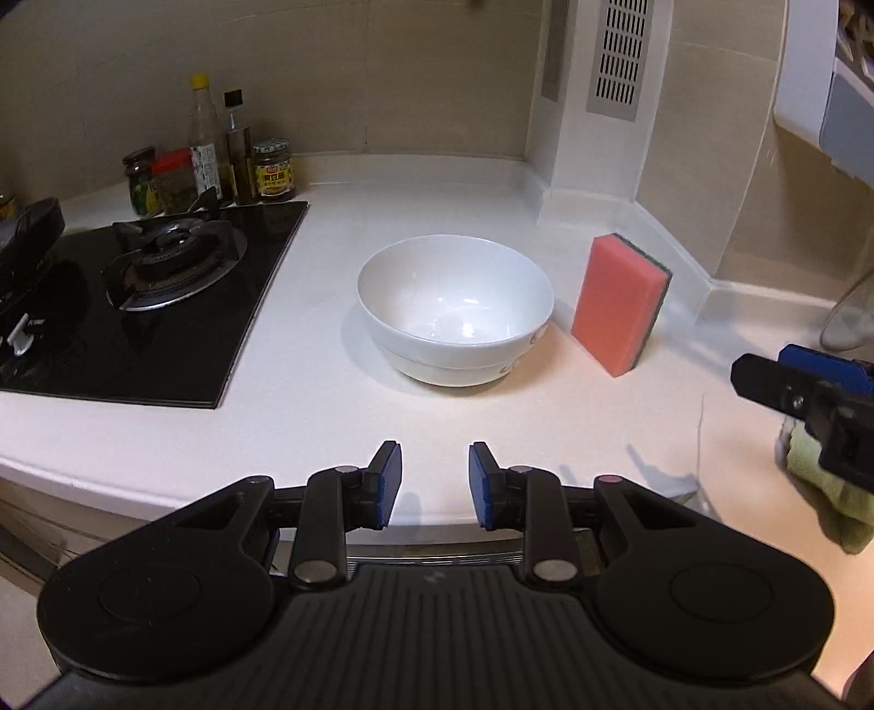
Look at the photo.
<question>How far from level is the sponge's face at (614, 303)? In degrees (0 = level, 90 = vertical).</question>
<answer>89°</answer>
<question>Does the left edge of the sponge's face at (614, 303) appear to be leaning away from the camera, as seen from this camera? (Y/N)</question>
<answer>Y</answer>
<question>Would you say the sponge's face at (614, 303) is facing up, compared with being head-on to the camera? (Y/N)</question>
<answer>N</answer>
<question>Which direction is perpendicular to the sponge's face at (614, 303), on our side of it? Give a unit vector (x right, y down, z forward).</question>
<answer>(-0.88, 0.30, -0.36)</answer>
